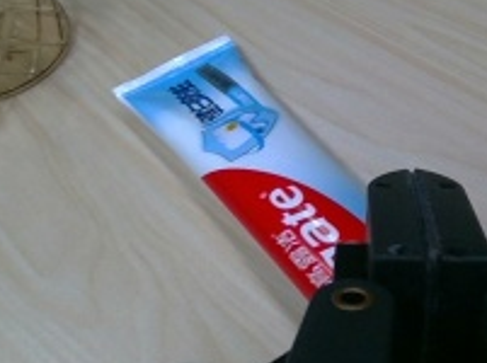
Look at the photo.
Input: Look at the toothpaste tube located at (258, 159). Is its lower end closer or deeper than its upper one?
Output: closer
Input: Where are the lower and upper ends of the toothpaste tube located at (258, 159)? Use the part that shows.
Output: (350, 260) and (160, 51)
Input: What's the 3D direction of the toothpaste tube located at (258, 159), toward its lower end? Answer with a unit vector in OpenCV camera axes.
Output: (0.46, 0.56, -0.68)
